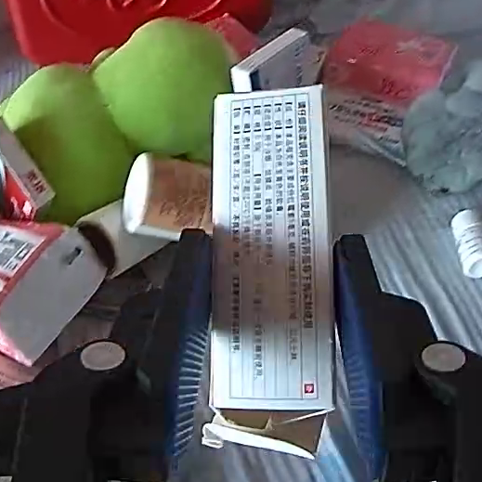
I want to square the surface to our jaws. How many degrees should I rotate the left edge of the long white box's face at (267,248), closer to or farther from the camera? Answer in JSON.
{"turn": "closer", "degrees": 11}
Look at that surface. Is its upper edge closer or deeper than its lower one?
deeper
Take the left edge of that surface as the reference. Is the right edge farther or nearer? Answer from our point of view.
nearer
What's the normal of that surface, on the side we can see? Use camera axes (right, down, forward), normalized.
(-0.22, -0.19, -0.96)
